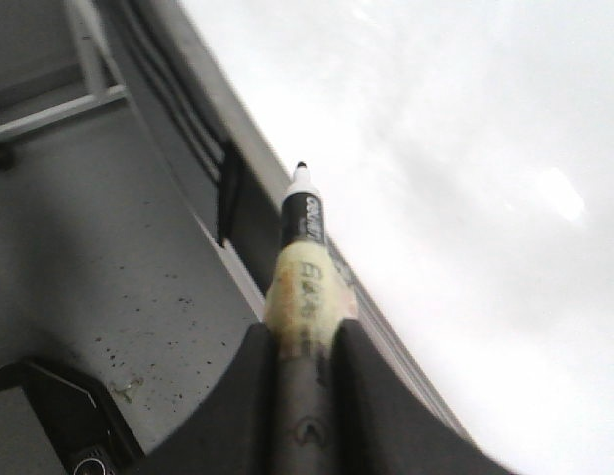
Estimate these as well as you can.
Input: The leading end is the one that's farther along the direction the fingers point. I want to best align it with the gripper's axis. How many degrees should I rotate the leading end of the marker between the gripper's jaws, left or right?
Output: Turn it left by 2°.
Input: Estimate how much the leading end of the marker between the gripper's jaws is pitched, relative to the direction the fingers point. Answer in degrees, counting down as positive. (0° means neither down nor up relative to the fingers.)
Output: -12
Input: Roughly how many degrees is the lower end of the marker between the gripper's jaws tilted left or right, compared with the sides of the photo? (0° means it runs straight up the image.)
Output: 0°.
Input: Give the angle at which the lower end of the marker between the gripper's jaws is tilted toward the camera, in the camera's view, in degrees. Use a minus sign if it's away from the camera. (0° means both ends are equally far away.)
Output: 53
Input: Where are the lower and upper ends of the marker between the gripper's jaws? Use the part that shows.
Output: (x=304, y=474) and (x=304, y=162)
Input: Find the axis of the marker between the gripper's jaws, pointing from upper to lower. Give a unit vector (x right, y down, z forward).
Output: (0.00, 0.56, -0.83)
